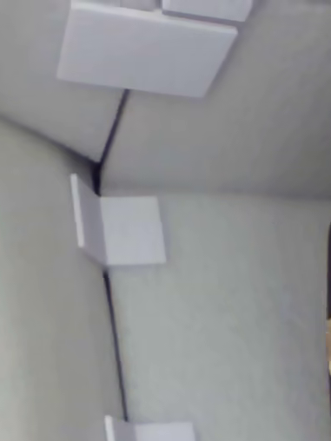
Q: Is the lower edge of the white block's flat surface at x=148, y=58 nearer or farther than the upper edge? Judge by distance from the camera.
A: Farther.
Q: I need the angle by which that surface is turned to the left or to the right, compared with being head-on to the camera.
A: 4° right.
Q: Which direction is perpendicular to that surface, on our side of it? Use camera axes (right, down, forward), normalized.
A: (0.06, 0.88, -0.47)
